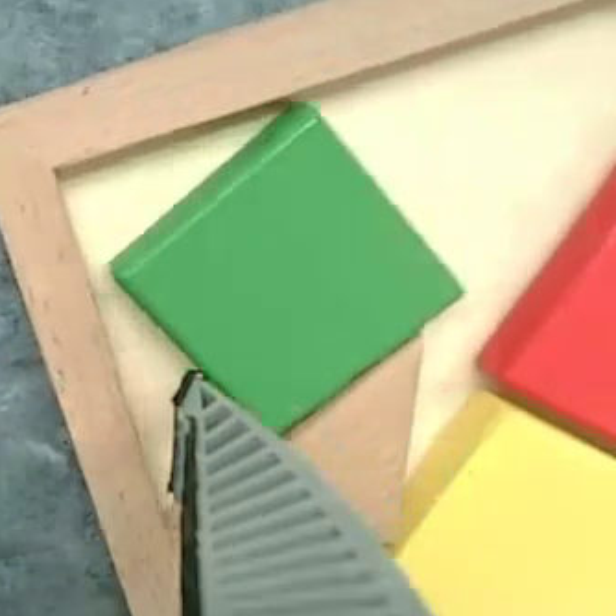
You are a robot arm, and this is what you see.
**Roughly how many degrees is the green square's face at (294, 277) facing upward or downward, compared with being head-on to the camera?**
16 deg down

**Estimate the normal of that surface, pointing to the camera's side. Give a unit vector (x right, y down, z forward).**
(0.27, 0.30, -0.91)

